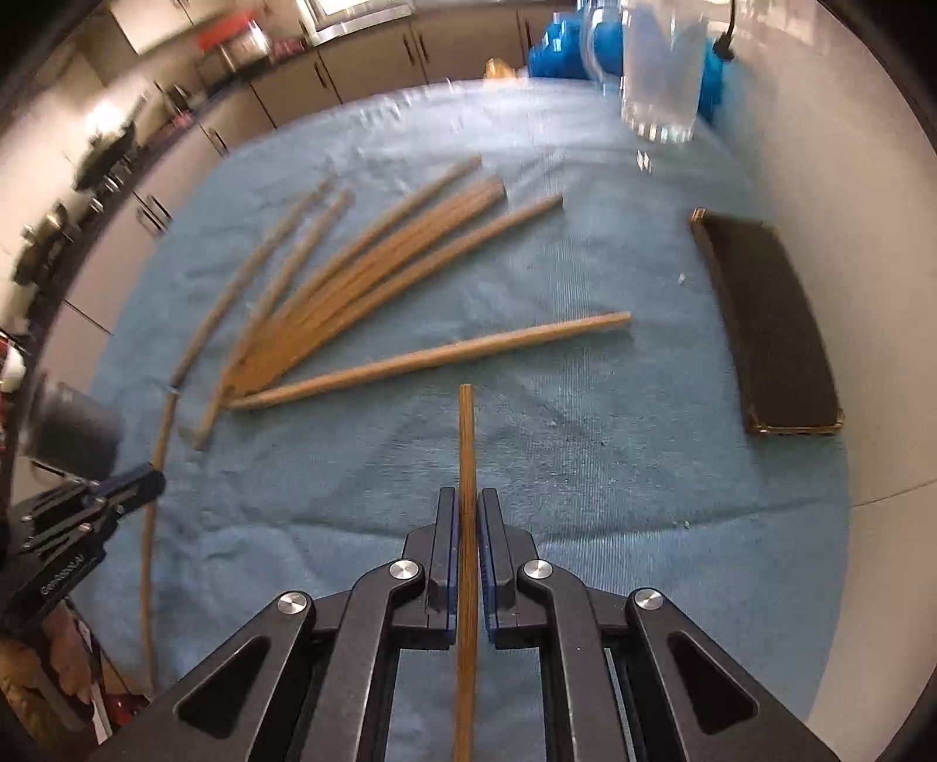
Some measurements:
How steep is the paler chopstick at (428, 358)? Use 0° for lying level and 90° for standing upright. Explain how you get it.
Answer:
Ends: left (229, 410); right (631, 318)
Axis, right to left (right, down, forward): [-0.98, 0.21, 0.07]
Up: [-0.15, -0.41, -0.90]
Result: 0 degrees.
